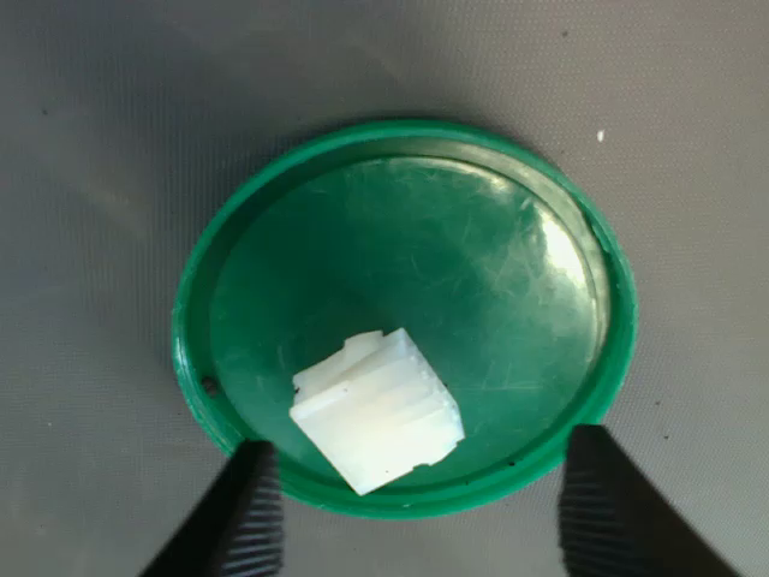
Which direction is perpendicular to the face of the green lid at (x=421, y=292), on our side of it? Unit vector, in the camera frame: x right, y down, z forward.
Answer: (0.05, 0.48, -0.88)
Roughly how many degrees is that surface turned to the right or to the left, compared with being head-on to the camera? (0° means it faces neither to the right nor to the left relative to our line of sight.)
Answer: to the right by 6°
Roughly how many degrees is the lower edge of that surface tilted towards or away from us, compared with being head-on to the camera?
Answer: away from us by 29°
